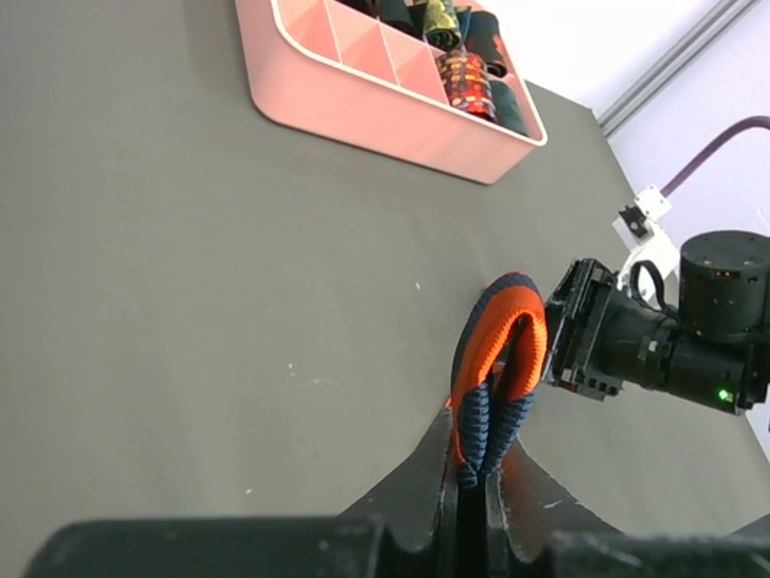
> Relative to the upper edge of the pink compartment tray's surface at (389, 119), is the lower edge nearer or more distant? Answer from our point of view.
More distant.
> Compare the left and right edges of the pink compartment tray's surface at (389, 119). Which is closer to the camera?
The left edge.
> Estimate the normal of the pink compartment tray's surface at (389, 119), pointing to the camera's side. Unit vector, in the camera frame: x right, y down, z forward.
x=0.16, y=0.90, z=-0.41
